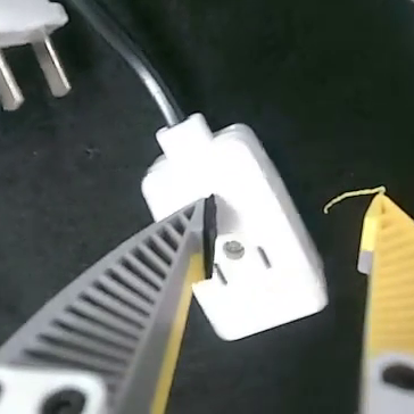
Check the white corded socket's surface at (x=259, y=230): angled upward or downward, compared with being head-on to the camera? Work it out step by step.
Normal (right, down, forward): [-0.10, 0.53, -0.84]
Result: Down.
